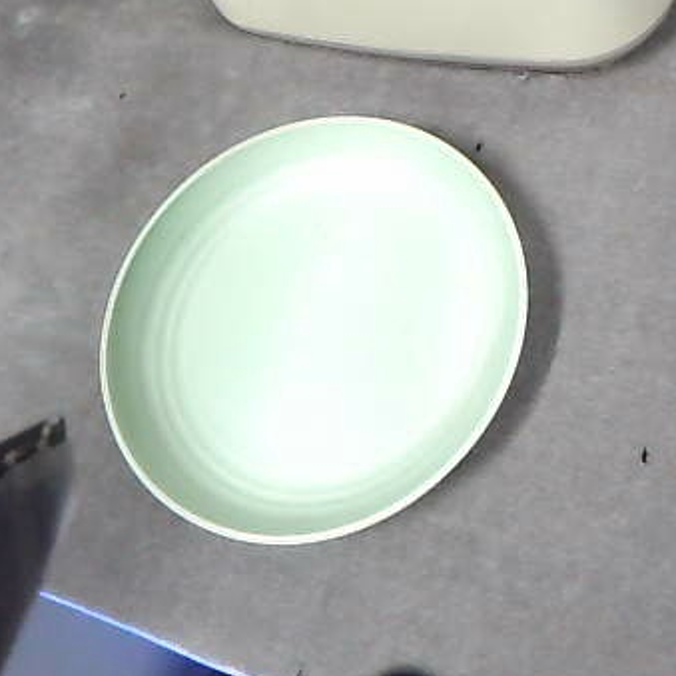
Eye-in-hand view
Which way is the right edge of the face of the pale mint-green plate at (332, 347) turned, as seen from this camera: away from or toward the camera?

Toward.

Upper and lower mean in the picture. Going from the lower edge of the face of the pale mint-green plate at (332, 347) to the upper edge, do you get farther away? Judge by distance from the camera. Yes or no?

Yes.

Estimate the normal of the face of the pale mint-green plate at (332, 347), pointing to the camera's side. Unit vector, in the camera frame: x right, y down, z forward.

(-0.30, -0.32, -0.90)

